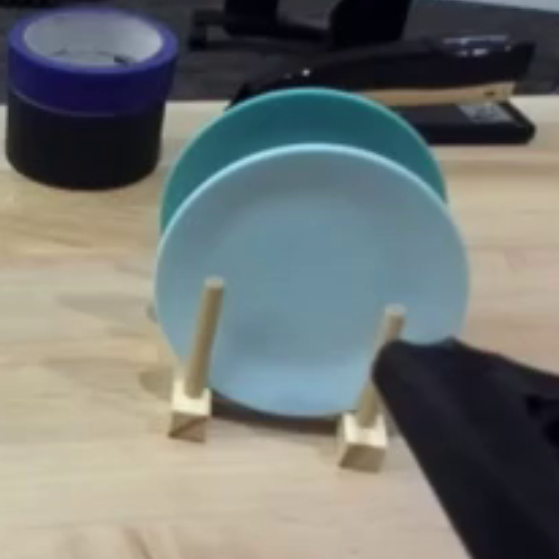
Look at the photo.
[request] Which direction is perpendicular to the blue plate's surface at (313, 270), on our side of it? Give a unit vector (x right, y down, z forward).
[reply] (0.11, 0.41, -0.90)
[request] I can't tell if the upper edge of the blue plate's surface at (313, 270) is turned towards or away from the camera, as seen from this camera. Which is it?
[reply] towards the camera
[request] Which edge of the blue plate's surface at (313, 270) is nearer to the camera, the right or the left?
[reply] the left edge
